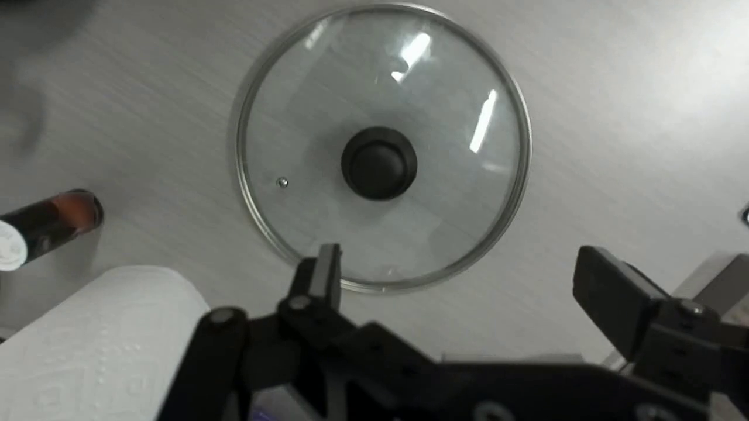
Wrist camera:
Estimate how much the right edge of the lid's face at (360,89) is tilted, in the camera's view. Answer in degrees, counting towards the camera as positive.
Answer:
6
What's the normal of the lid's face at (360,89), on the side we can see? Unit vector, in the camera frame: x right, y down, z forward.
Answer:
[-0.07, 0.29, -0.96]
